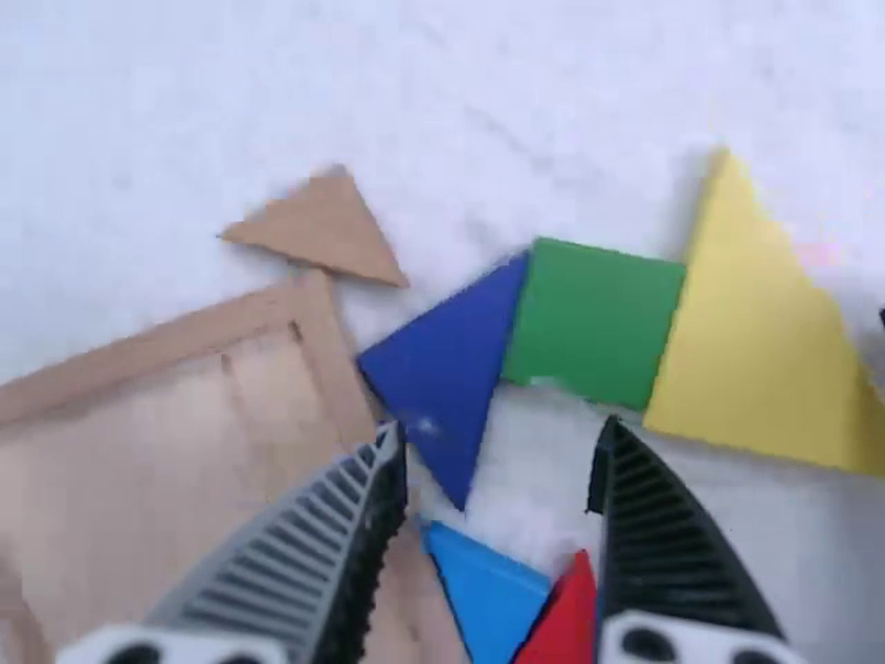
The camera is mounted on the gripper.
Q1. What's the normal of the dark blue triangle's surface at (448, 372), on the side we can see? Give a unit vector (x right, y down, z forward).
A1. x=-0.16, y=0.02, z=-0.99

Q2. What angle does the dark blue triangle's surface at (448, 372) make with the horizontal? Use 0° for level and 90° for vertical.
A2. 1°

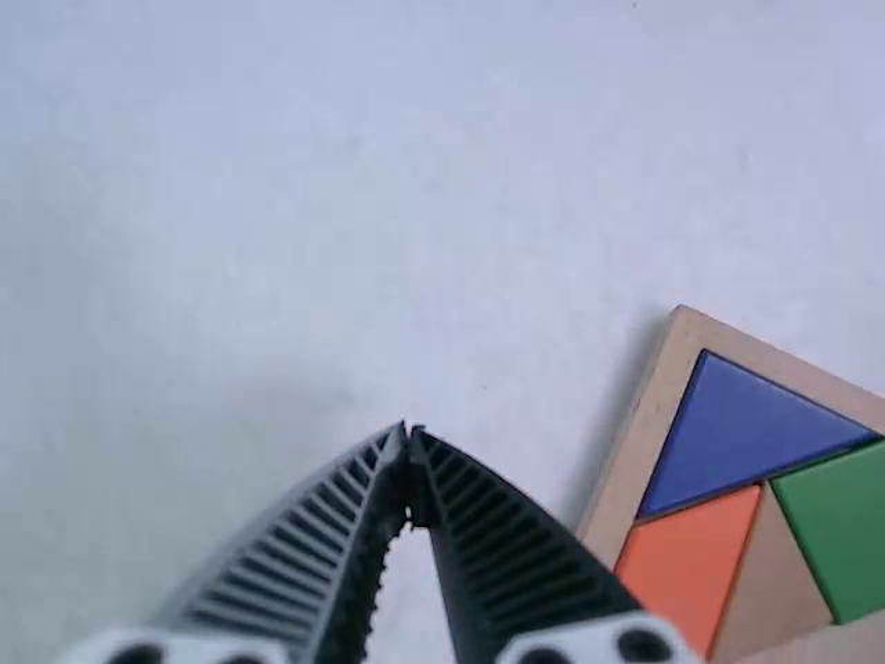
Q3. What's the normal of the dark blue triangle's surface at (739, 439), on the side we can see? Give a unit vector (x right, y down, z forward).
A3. x=0.01, y=-0.30, z=-0.96

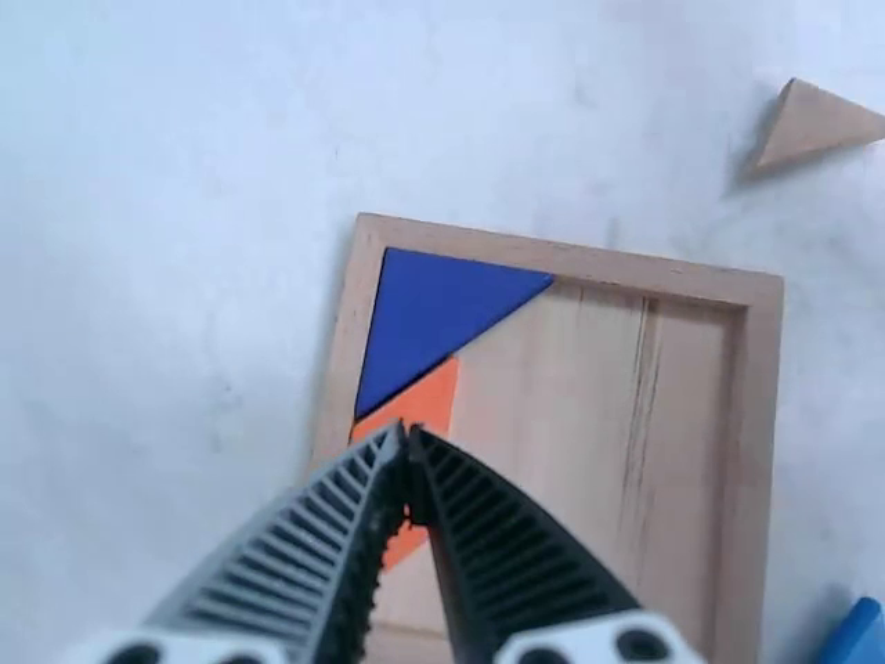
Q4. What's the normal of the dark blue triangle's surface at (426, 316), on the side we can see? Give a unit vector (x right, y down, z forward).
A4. x=-0.05, y=-0.19, z=-0.98

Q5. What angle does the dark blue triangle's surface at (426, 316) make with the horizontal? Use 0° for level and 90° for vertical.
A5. 3°

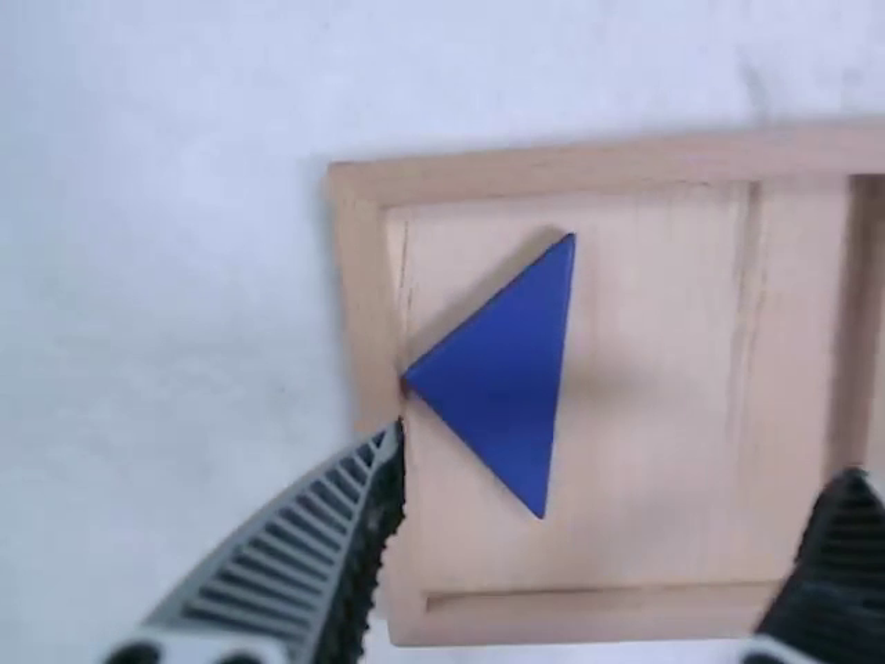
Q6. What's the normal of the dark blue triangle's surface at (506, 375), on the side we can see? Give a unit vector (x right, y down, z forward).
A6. x=-0.10, y=0.25, z=-0.96

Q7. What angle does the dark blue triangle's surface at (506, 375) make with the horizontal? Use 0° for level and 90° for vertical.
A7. 3°

